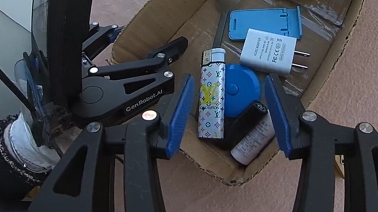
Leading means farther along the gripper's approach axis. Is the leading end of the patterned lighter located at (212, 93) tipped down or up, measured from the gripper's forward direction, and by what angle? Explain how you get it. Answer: Ends: upper (214, 48); lower (210, 138)
Axis, lower to upper (right, down, forward): (0.07, -1.00, 0.04)
Fingers: (0.18, -0.61, 0.77)
Result: Up by 50°.
